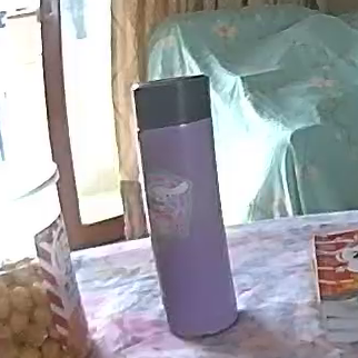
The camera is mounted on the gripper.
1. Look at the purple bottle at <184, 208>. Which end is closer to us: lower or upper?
upper
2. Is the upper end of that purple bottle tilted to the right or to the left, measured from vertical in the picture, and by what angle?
8 degrees left
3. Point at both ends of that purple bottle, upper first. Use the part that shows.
<171, 77> and <206, 338>
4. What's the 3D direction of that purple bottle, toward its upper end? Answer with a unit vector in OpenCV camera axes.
x=-0.14, y=-0.98, z=-0.16
